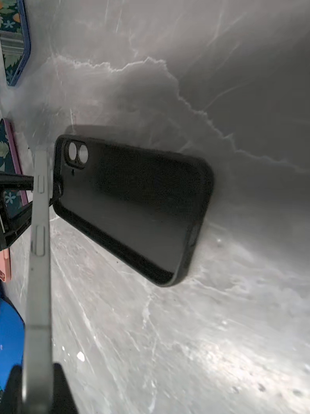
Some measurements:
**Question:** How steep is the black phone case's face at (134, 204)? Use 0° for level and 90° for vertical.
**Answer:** 1°

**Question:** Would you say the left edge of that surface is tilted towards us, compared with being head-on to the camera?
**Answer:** No

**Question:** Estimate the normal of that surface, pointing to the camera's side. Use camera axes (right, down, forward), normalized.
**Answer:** x=-0.65, y=0.07, z=-0.75

